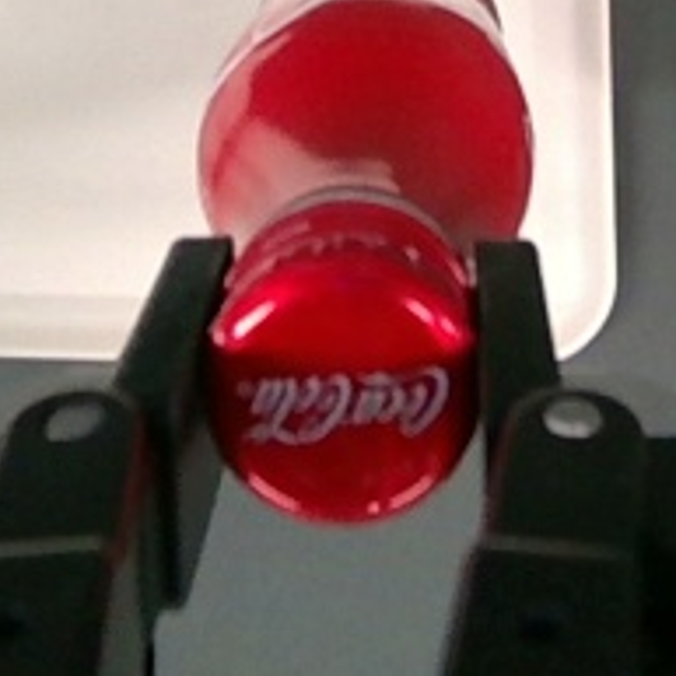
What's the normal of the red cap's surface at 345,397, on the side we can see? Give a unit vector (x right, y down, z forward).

(-0.01, 0.39, -0.92)

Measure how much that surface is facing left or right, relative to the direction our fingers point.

right by 3 degrees

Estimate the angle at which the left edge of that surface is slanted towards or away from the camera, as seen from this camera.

0 degrees

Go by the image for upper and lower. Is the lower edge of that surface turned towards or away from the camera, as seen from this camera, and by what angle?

away by 25 degrees

